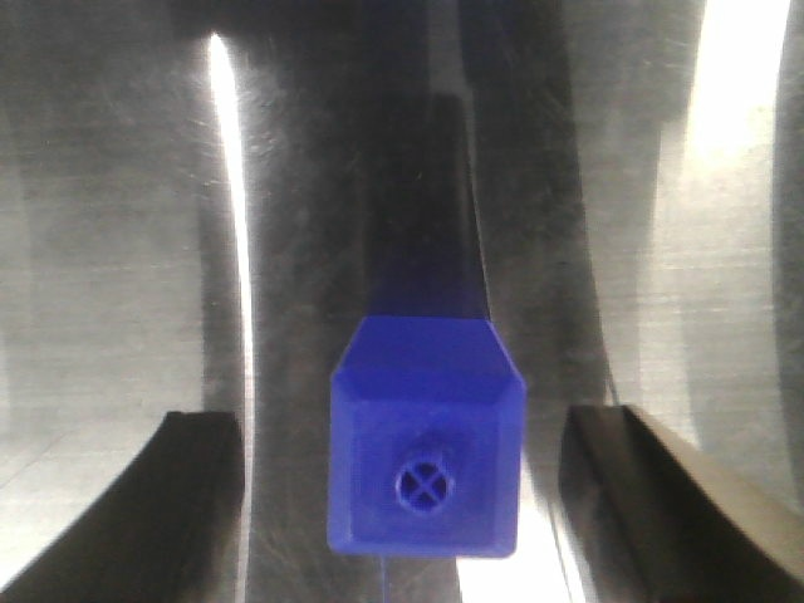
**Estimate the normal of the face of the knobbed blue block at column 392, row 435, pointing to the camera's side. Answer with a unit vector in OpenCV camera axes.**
(0.01, 0.11, -0.99)

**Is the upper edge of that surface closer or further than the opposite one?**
Closer.

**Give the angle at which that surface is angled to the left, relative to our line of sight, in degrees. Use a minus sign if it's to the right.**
0

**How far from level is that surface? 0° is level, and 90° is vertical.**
3°.

